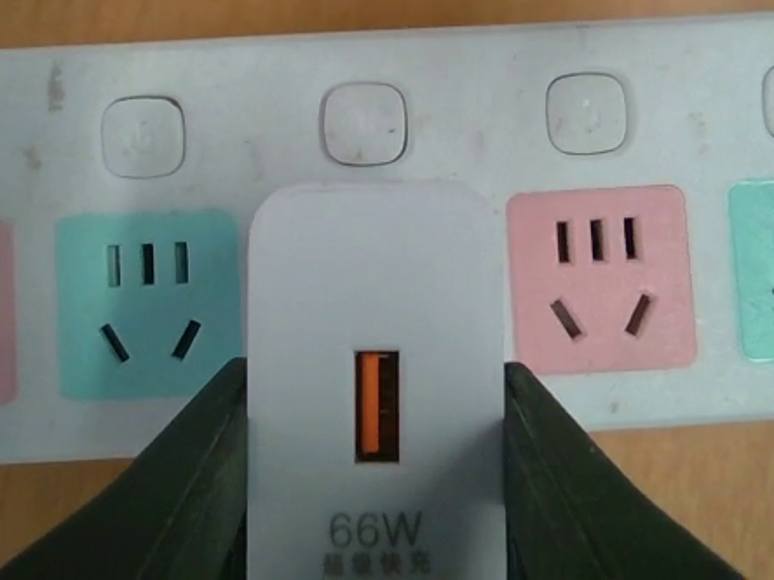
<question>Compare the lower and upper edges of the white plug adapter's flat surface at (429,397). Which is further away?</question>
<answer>lower</answer>
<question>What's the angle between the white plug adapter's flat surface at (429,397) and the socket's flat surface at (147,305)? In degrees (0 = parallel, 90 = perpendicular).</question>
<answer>2 degrees</answer>
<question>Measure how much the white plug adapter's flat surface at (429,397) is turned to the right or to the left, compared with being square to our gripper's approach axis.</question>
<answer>right by 3 degrees</answer>
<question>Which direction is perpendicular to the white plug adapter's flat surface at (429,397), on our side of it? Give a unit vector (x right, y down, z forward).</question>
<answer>x=0.04, y=0.11, z=-0.99</answer>
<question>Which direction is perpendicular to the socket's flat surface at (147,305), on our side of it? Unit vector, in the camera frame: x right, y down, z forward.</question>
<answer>x=0.03, y=0.15, z=-0.99</answer>
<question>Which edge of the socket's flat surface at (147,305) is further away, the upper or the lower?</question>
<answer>lower</answer>
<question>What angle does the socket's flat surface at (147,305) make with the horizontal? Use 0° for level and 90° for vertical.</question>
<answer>1 degree</answer>
